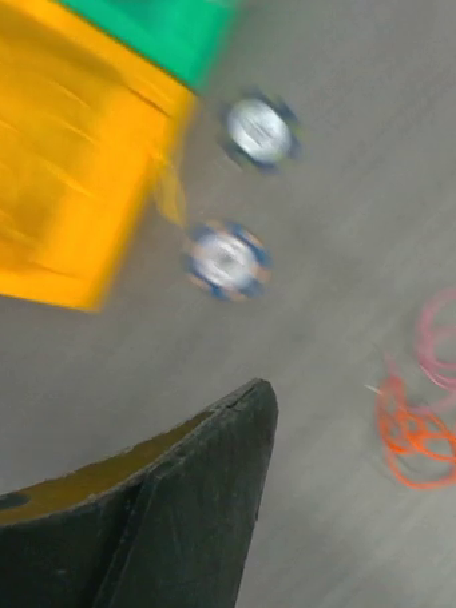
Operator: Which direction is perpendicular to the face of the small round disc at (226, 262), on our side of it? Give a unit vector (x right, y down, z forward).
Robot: (-0.27, 0.05, -0.96)
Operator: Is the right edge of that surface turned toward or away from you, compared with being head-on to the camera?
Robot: toward
